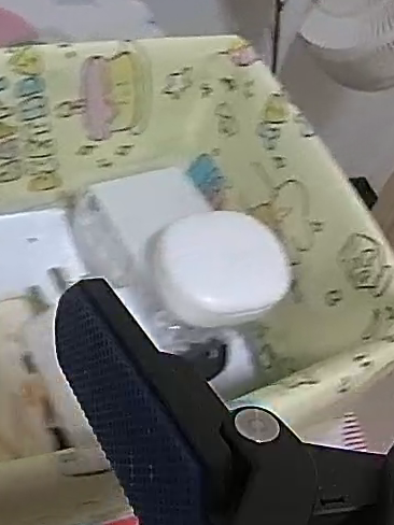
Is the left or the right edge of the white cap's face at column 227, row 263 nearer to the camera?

left

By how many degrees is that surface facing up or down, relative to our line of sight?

up by 37 degrees

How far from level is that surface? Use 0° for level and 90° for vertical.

3 degrees

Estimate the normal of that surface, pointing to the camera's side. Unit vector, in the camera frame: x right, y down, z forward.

(0.32, -0.56, -0.77)

